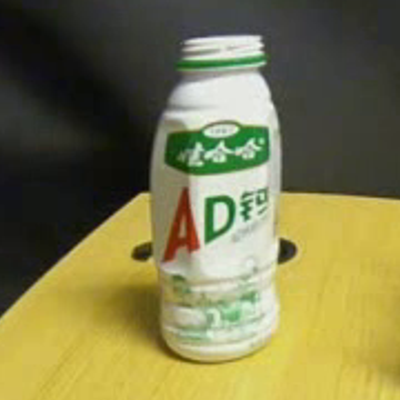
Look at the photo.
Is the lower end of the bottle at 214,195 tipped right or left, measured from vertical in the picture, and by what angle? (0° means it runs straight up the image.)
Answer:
1 degree left
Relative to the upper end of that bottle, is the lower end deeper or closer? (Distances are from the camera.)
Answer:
deeper
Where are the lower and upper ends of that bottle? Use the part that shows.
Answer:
219,363 and 224,36
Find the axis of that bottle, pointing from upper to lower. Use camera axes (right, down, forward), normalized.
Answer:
x=0.05, y=0.98, z=0.20
